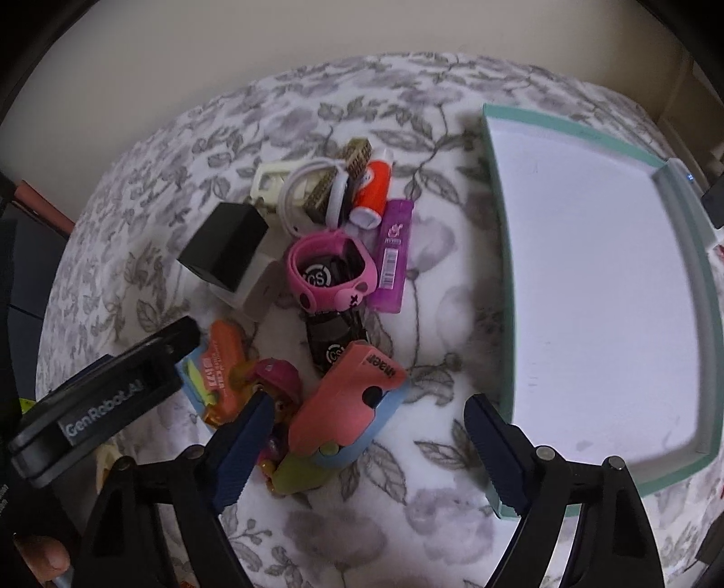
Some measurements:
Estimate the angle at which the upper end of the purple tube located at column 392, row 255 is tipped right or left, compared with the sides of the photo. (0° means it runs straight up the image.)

6° right

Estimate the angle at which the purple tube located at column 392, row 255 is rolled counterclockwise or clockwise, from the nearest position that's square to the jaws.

8° clockwise

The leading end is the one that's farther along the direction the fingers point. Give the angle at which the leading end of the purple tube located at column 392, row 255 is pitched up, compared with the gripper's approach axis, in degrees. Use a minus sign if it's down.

61

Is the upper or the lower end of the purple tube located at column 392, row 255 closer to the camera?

lower

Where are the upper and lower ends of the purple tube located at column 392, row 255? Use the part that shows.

column 398, row 199 and column 386, row 312

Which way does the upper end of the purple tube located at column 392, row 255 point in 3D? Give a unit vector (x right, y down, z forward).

(0.13, -0.94, 0.33)

